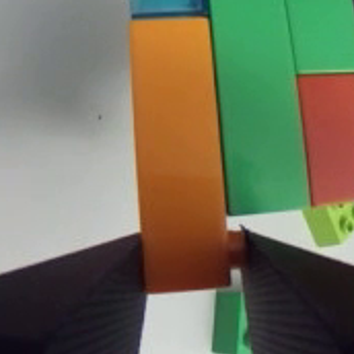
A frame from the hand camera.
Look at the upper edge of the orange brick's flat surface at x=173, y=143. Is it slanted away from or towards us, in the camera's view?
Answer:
Away from us
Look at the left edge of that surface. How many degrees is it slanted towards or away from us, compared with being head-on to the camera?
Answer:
2° away from us
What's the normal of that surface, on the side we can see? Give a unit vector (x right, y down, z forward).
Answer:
(-0.02, -0.08, -1.00)
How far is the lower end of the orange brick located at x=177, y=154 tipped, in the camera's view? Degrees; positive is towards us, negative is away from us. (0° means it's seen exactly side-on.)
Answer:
8
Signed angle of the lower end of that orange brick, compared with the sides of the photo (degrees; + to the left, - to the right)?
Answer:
-3
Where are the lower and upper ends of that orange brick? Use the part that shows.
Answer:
x=184, y=290 and x=171, y=17
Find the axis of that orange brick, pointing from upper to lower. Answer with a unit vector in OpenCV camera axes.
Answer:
(0.05, 1.00, -0.08)
